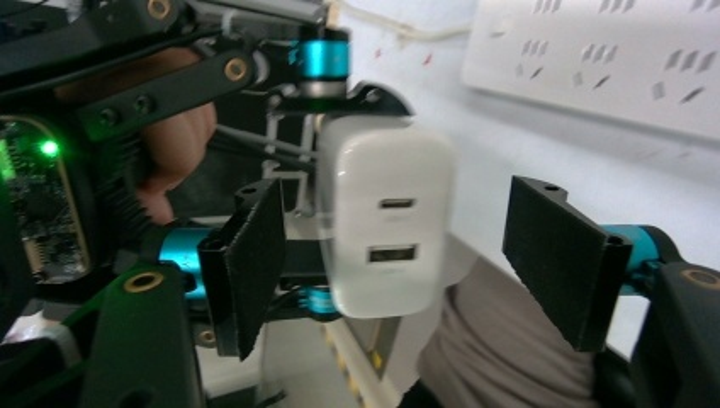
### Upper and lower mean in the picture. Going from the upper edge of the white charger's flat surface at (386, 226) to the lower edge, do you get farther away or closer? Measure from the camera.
Farther away.

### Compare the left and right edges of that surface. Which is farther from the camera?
Right.

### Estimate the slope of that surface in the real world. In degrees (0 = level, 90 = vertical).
69°.

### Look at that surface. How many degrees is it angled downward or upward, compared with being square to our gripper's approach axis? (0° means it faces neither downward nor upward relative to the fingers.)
6° down.

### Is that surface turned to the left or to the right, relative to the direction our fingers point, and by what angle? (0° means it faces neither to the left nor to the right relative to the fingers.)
7° right.

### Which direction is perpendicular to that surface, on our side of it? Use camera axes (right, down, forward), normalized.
[0.13, 0.39, -0.91]

